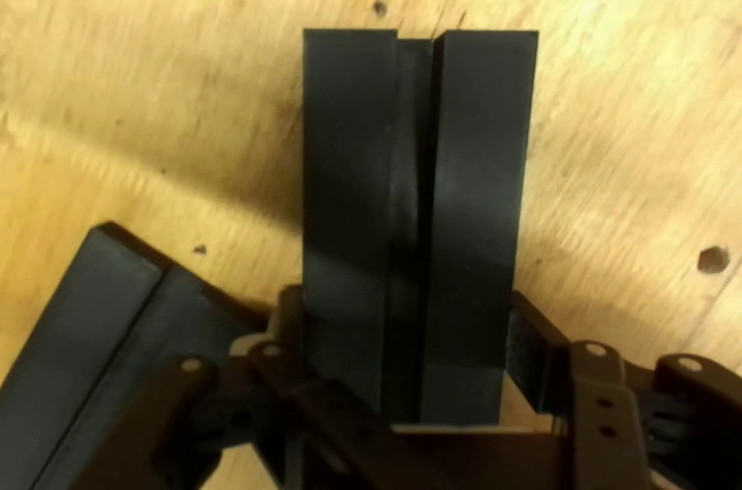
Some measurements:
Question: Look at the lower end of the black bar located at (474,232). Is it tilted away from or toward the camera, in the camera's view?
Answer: away

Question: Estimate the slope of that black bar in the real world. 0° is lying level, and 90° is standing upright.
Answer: 1°

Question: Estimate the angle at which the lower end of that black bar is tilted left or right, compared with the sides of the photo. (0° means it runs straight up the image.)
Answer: 4° left

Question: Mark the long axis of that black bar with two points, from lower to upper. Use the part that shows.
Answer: (461,428) and (489,28)

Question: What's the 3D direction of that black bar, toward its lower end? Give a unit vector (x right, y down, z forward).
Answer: (-0.02, 0.97, 0.22)

